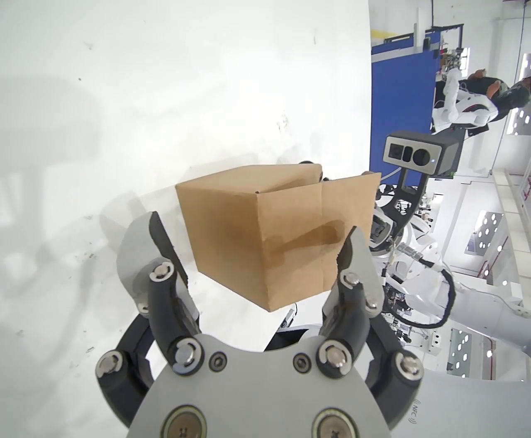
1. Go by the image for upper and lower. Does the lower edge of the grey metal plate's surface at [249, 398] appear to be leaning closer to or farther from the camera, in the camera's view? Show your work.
Normal (right, down, forward): (0.01, -0.88, -0.48)
Result: closer
